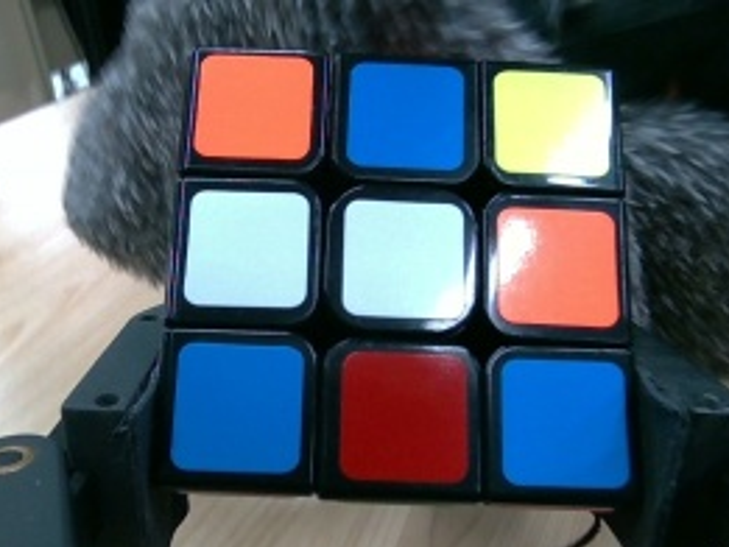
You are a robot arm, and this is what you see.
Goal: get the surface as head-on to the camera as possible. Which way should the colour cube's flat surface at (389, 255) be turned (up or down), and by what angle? Turn it down by 14°
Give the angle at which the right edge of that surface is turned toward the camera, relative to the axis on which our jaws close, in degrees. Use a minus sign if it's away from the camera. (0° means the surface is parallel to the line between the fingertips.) 1
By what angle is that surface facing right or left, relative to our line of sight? Right by 6°
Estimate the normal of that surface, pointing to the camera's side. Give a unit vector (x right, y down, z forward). x=0.06, y=-0.21, z=-0.98
